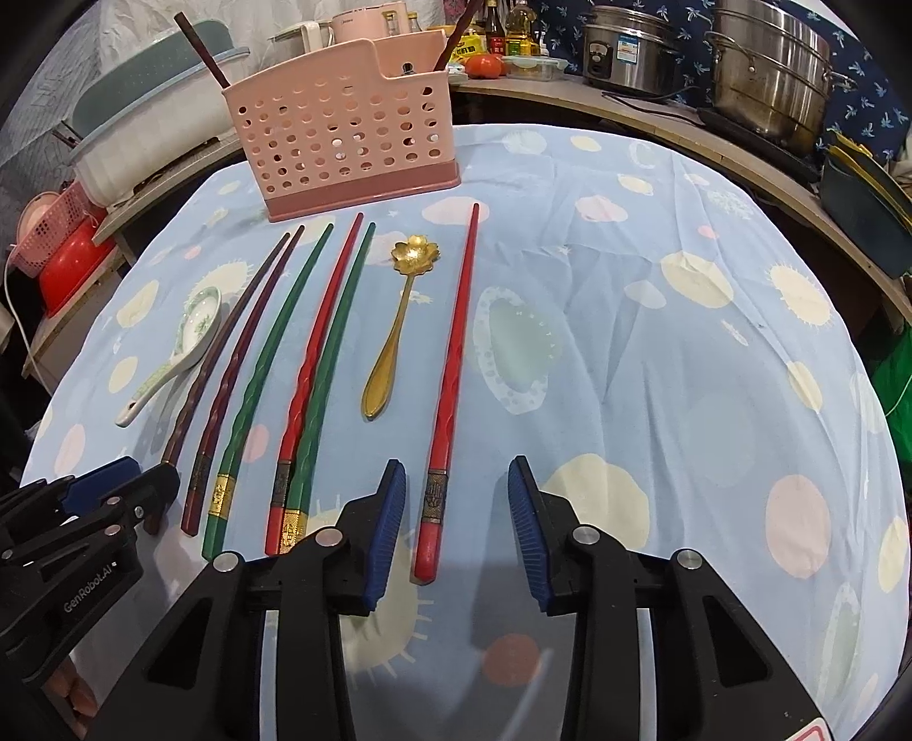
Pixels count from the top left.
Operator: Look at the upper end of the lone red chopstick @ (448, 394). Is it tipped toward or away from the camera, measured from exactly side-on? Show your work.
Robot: Ends: upper (476, 202); lower (422, 586)
Axis, lower to upper (right, down, forward): [0.11, -0.80, 0.60]
Result: Away.
